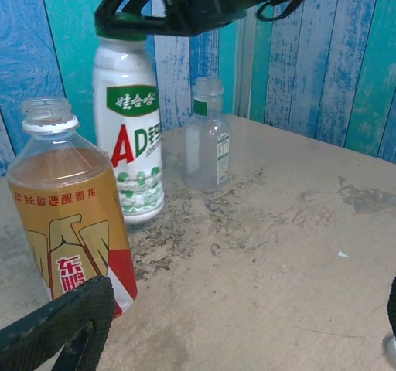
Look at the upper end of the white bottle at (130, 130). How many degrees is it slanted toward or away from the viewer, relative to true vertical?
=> 0°
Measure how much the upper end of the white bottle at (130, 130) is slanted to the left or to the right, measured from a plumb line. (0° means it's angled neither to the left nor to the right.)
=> to the left by 1°
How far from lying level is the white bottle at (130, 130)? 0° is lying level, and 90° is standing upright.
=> 89°
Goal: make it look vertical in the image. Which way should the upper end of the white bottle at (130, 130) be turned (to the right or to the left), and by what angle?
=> turn it to the right by 7°
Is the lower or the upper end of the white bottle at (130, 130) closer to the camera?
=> the upper end
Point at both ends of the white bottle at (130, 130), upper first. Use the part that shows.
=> (118, 28) and (142, 222)
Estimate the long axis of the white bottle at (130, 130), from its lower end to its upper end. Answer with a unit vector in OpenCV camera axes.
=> [-0.02, -0.87, -0.49]
